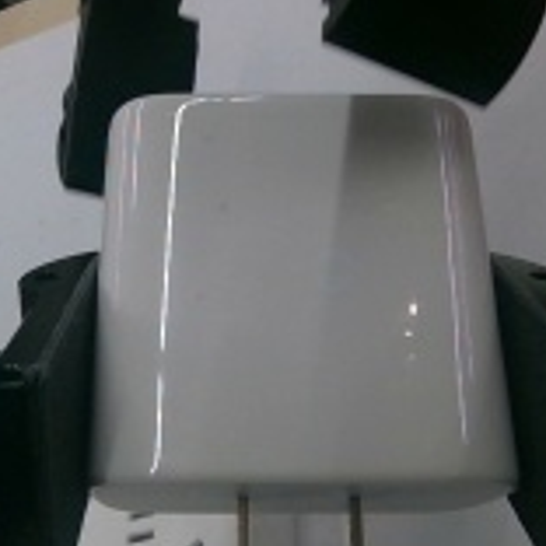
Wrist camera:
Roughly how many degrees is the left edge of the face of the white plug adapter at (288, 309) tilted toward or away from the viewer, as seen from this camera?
toward by 3°

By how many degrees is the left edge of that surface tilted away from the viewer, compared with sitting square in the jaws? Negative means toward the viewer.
2

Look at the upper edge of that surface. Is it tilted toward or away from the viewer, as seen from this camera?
away

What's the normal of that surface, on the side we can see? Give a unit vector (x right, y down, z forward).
x=0.03, y=-0.38, z=-0.92

